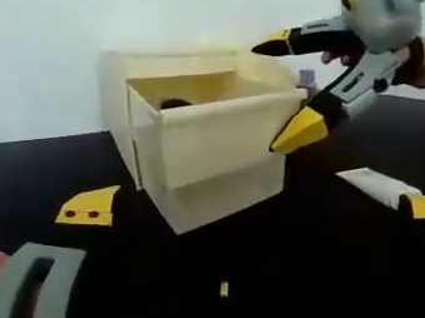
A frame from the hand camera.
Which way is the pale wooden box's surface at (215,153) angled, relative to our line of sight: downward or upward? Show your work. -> Normal (right, down, forward): [0.46, 0.51, -0.72]
Result: down
